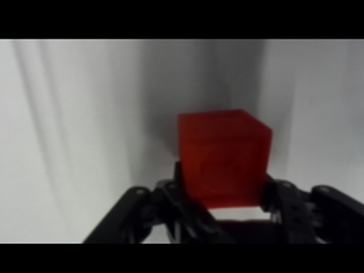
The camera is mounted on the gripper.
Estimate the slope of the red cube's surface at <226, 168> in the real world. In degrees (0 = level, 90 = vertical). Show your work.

Normal (right, down, forward): x=0.05, y=0.28, z=-0.96
Up: x=-0.01, y=0.22, z=-0.97
Result: 5 degrees

